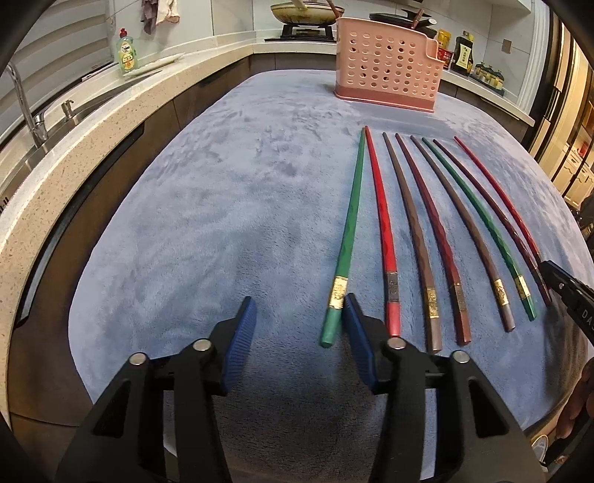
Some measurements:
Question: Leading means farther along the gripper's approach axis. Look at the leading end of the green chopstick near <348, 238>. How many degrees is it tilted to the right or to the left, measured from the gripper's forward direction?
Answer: right by 20 degrees

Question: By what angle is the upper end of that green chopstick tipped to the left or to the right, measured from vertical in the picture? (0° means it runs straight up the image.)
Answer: right by 10 degrees

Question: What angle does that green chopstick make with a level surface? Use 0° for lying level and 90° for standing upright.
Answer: 1 degree

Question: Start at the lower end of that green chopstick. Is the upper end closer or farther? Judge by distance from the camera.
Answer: farther

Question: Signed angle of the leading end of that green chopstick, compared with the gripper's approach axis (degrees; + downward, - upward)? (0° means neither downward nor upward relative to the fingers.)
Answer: -38

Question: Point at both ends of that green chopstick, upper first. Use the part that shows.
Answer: <363, 128> and <325, 347>

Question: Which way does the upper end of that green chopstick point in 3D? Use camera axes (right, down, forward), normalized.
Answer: x=0.27, y=-0.77, z=0.57

